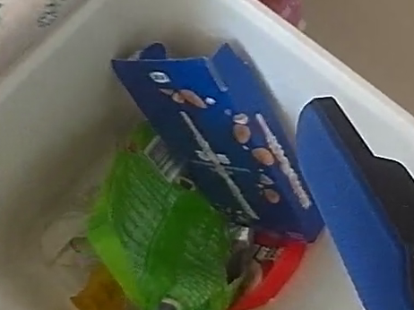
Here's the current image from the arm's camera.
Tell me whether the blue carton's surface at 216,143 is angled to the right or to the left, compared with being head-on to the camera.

Left

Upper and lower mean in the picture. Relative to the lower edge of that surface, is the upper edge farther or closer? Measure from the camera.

Closer

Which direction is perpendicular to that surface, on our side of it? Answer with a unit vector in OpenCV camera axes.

[-0.49, 0.74, -0.46]

